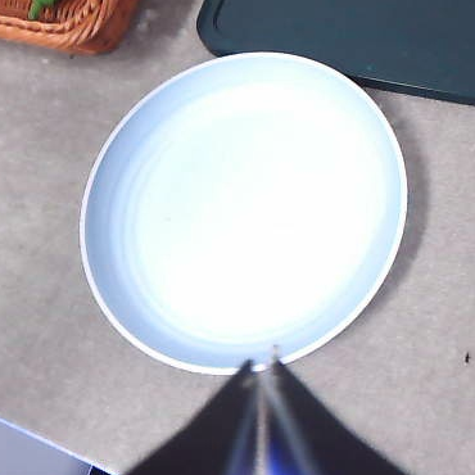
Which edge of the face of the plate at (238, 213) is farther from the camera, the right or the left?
left

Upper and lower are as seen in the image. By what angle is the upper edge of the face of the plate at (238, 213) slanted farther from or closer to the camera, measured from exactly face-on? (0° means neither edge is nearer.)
21° farther

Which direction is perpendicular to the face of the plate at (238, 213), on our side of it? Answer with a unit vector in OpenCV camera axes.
x=-0.29, y=-0.31, z=-0.91

